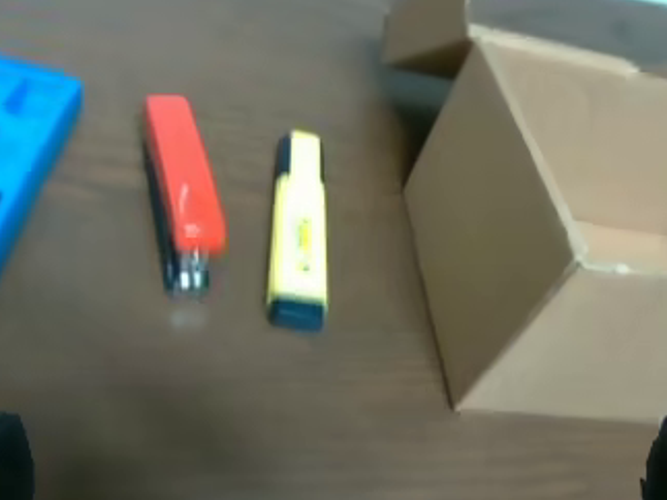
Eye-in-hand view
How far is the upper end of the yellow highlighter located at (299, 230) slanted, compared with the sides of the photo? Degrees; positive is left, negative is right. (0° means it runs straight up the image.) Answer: 1
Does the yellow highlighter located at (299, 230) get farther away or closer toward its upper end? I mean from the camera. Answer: Farther away.
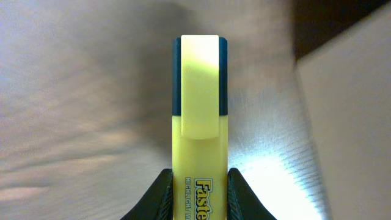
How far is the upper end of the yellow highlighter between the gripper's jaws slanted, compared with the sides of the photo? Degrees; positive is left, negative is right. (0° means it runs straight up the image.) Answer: 2
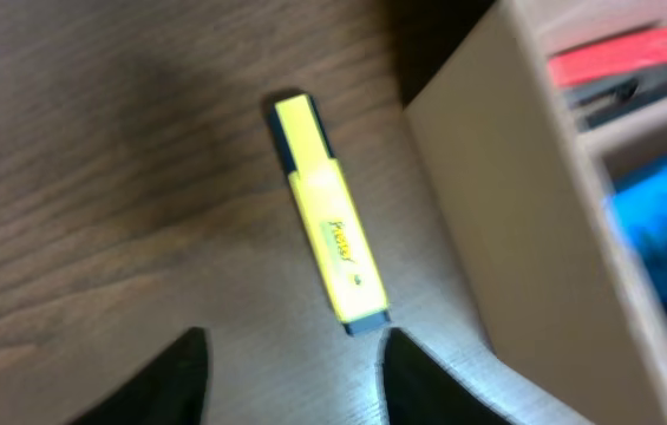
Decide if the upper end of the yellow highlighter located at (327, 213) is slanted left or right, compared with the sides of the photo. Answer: Left.
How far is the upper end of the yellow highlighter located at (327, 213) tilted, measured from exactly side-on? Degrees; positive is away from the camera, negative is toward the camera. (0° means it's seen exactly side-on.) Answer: -1
